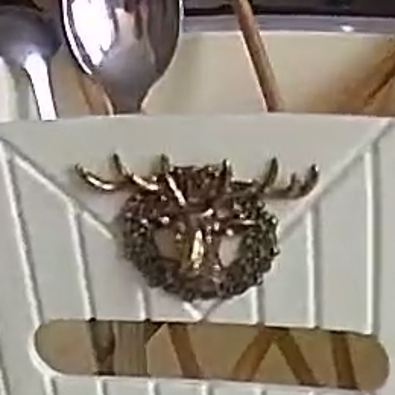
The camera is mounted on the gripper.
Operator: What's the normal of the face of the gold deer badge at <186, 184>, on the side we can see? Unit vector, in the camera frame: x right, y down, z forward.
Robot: x=-0.11, y=0.32, z=-0.94
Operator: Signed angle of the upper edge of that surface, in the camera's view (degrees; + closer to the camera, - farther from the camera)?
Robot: 18
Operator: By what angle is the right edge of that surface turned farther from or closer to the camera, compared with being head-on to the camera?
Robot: Closer by 7°.
